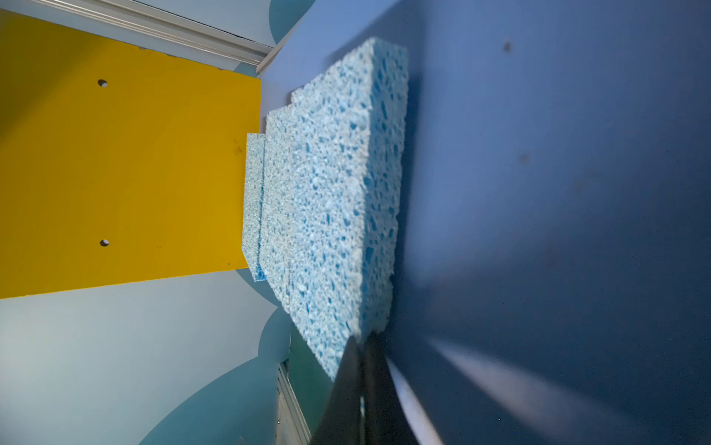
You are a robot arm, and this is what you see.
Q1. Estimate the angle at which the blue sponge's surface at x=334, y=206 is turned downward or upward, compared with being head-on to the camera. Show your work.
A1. Normal (right, down, forward): x=-0.81, y=0.07, z=-0.58
Result: Downward by 4 degrees

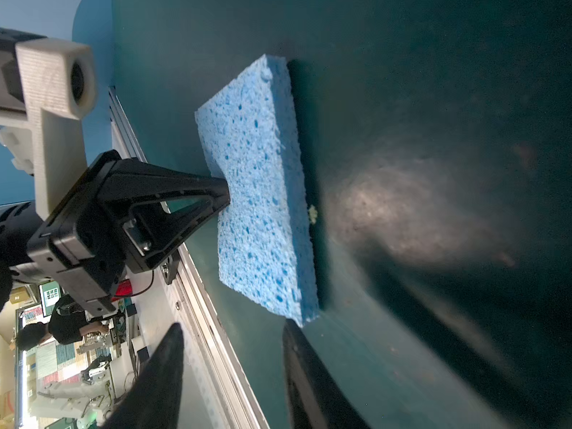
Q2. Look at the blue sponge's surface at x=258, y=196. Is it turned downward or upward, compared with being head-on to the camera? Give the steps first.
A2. Normal (right, down, forward): x=-0.69, y=0.22, z=-0.69
Result: Downward

